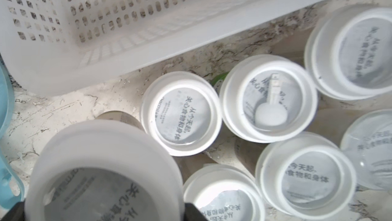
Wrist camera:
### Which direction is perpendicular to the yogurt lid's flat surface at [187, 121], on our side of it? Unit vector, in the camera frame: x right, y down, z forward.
[0.26, 0.16, -0.95]

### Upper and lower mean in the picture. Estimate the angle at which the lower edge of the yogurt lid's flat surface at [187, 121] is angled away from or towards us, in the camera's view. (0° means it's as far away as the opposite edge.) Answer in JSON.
{"direction": "away", "degrees": 12}

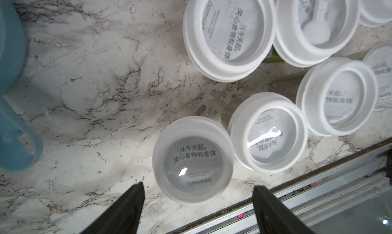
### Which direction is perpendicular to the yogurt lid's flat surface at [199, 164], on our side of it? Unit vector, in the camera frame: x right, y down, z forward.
[0.01, 0.22, -0.97]

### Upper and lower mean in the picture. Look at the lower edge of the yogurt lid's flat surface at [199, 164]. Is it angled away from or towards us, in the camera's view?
away

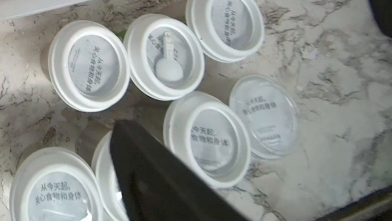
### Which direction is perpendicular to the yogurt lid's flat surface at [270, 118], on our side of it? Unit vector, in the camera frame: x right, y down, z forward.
[0.59, 0.10, -0.80]

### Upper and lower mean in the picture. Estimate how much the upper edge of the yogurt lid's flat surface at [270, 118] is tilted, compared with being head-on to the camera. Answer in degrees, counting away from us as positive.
-7

